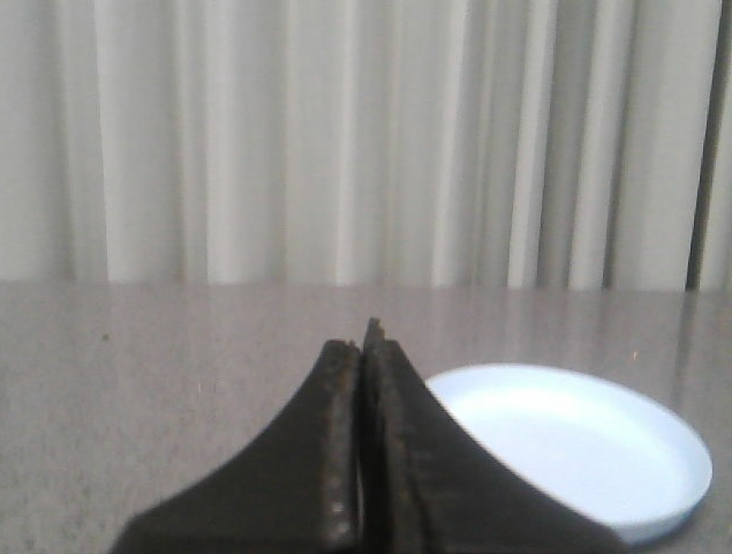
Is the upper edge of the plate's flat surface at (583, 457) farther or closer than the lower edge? Farther
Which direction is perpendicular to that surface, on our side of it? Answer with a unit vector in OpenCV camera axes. [0.01, -0.97, -0.25]
